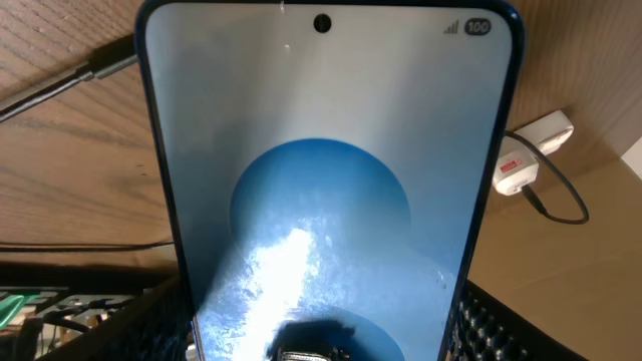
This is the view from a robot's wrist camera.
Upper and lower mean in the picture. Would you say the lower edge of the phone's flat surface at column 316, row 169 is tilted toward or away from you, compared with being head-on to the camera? Away.
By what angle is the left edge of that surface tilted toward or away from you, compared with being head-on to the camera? Away by 5 degrees.
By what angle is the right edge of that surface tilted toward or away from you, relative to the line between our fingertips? Toward by 3 degrees.
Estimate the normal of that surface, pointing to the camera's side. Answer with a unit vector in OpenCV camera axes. x=-0.06, y=0.38, z=-0.92
